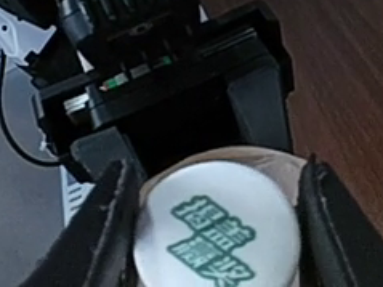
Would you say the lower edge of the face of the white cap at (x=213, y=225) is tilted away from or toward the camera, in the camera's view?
Toward the camera
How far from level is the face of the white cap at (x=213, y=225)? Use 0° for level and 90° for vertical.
20°
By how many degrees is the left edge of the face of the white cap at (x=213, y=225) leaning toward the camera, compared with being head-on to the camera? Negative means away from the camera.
-7
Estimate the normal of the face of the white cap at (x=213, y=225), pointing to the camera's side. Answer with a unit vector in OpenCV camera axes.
(-0.15, -0.36, -0.92)
